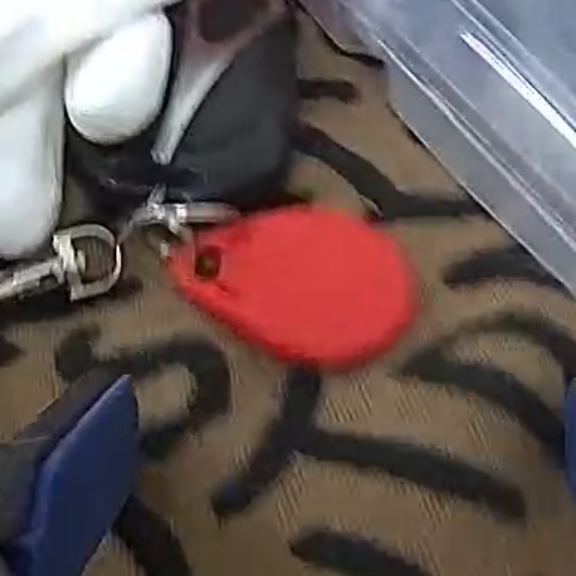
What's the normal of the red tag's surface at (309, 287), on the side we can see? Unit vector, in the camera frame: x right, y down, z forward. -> [-0.03, -0.66, -0.75]
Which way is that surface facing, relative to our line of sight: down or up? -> up
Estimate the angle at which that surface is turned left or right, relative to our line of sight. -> left by 2°
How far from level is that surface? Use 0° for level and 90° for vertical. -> 3°
